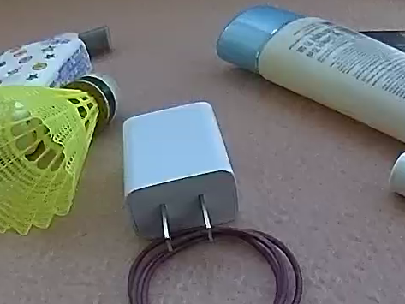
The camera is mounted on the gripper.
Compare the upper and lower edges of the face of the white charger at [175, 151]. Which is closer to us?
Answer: Lower.
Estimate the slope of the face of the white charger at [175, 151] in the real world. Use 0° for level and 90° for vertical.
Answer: 2°.
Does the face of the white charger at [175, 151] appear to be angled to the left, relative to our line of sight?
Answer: Yes.
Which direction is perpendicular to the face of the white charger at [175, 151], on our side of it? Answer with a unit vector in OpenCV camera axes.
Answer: (-0.12, -0.80, -0.58)
